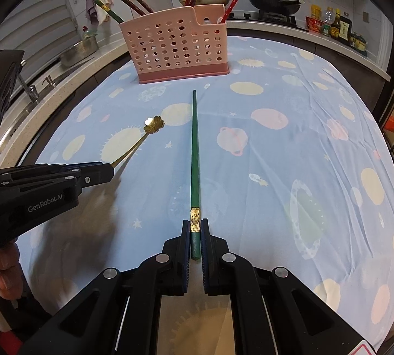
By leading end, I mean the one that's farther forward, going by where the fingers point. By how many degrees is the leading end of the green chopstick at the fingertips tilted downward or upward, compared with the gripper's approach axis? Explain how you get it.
Ends: upper <194, 89>; lower <195, 259>
Axis, lower to upper (right, down, forward): [-0.01, -0.81, 0.59]
Fingers: [-0.01, -0.22, 0.98]
Result: upward by 41°
